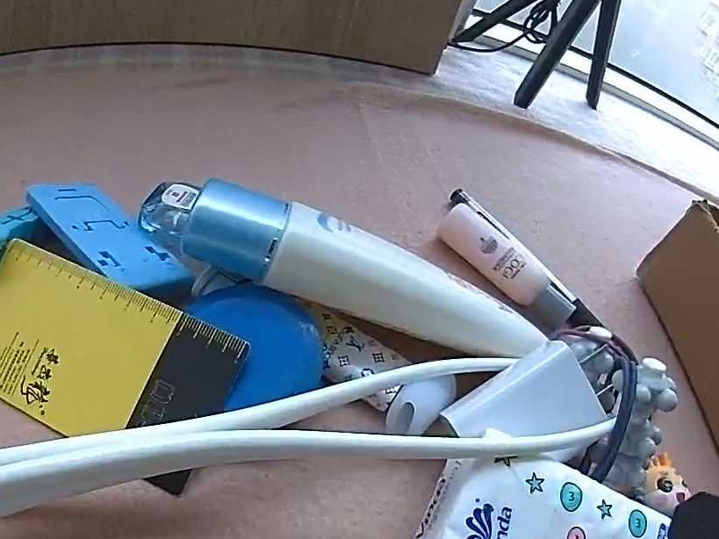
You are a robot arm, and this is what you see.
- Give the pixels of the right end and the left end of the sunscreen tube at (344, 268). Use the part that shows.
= (539, 353) and (144, 197)
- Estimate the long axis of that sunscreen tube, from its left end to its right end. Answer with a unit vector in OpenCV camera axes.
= x=0.90, y=0.37, z=0.21
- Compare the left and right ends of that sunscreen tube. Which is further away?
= Right
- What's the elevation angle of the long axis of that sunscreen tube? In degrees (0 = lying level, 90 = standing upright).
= 8 degrees
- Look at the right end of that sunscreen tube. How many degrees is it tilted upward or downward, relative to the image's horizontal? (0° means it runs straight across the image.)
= 22 degrees down
